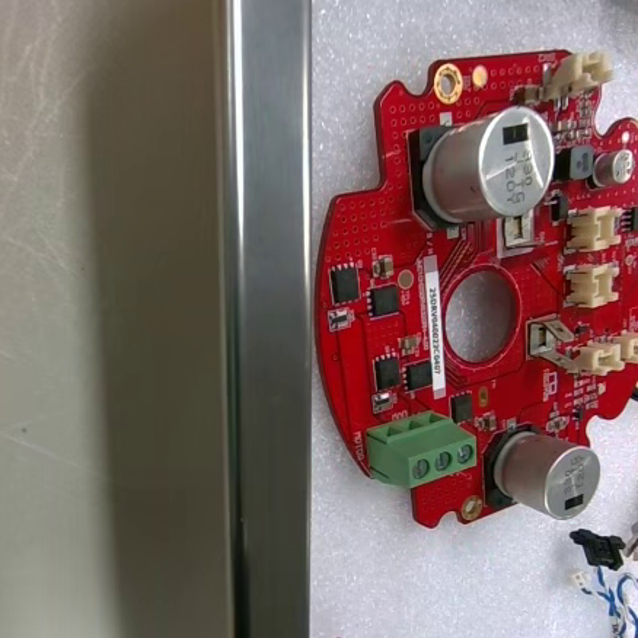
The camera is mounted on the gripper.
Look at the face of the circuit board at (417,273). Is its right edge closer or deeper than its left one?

Deeper.

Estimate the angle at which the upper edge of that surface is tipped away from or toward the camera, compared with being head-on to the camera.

5° away.

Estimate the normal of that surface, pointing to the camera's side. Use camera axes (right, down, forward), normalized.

(0.42, -0.02, -0.91)

